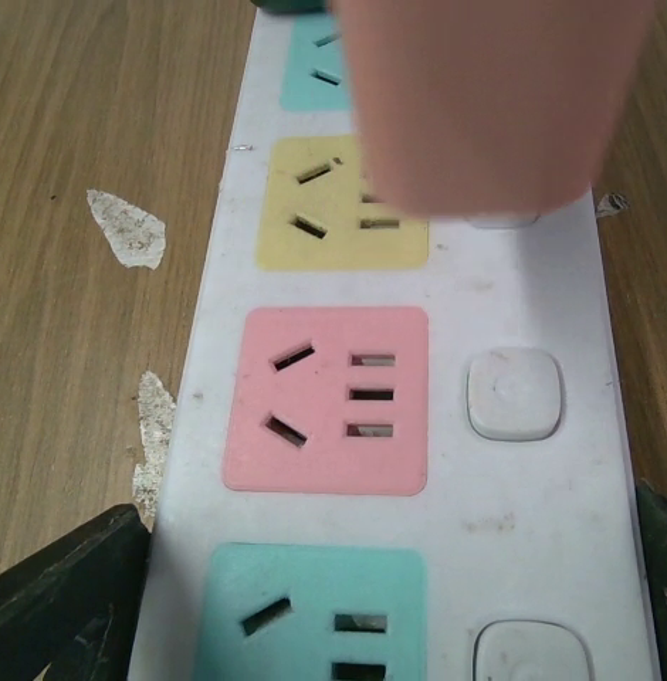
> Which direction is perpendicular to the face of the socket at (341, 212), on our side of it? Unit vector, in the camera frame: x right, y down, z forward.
x=-0.17, y=-0.42, z=-0.89
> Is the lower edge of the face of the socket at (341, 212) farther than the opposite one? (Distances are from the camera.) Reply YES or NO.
NO
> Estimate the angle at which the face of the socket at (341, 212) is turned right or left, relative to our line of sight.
11° left
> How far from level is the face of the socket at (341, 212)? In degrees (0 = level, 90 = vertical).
0°
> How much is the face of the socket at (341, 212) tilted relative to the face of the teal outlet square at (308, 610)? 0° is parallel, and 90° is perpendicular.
0°
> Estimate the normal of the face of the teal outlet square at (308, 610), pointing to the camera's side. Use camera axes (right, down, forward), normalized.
x=-0.17, y=-0.42, z=-0.89
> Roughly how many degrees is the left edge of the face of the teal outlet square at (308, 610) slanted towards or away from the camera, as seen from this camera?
12° away from the camera
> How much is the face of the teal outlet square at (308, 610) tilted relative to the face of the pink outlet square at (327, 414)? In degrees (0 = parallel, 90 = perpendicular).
0°
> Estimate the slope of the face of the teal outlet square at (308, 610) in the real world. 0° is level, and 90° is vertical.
0°
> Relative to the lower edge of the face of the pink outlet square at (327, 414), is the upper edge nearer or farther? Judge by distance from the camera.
Farther
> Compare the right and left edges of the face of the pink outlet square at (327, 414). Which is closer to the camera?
The right edge
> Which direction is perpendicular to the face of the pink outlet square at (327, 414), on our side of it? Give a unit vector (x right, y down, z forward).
x=-0.17, y=-0.42, z=-0.89
